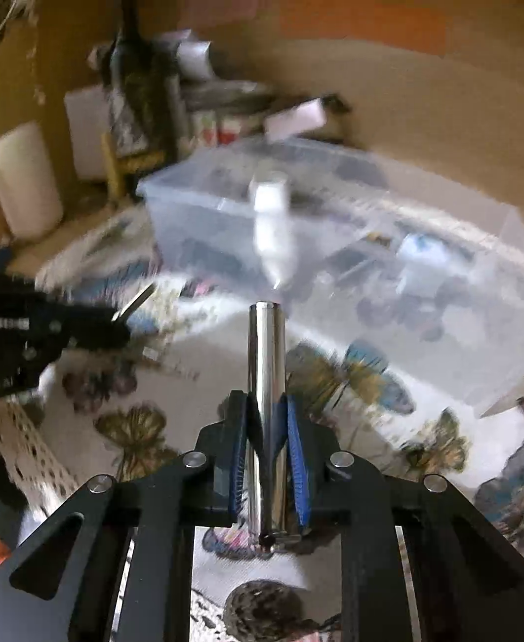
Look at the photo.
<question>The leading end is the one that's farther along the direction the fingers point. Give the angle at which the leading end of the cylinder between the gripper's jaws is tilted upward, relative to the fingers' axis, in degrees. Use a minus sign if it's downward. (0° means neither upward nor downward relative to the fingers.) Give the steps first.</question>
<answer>Ends: upper (266, 301); lower (269, 547)
Axis, lower to upper (right, down, forward): x=-0.01, y=-0.96, z=0.28
Fingers: x=0.00, y=-0.23, z=0.97
Result: 60</answer>
